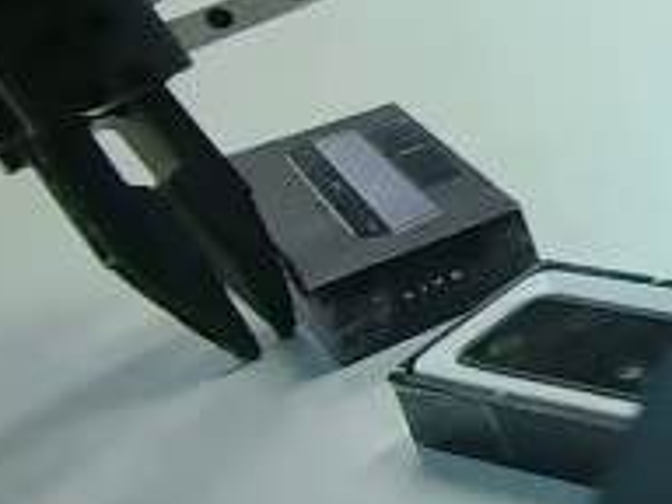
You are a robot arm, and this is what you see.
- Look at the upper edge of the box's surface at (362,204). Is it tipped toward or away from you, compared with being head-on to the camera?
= Away
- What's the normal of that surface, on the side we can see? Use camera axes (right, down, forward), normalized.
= x=-0.31, y=-0.83, z=-0.47
